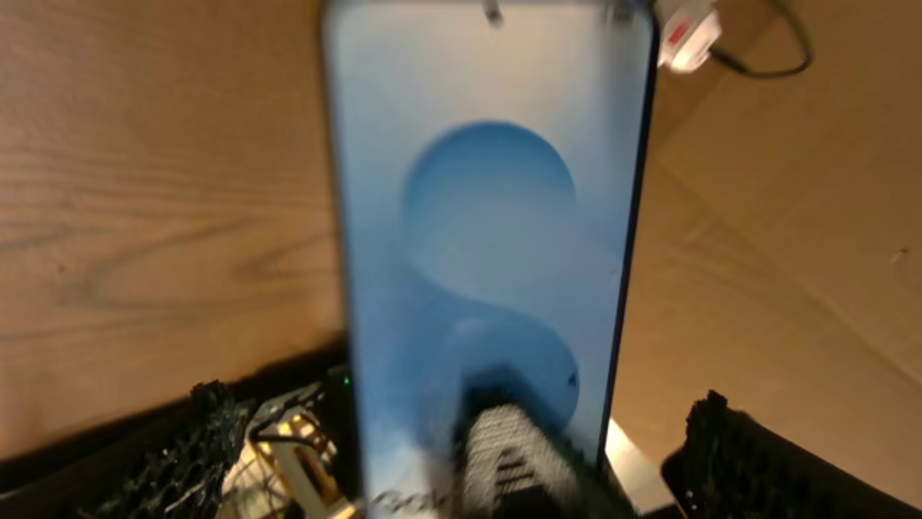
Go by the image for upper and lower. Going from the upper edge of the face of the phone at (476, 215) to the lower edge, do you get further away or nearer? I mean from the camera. further away
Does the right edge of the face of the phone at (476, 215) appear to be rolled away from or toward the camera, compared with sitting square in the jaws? away from the camera
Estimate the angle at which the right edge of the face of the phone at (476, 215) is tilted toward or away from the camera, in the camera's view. away from the camera by 10 degrees
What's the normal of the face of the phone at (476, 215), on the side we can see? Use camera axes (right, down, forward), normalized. x=0.13, y=0.35, z=-0.93
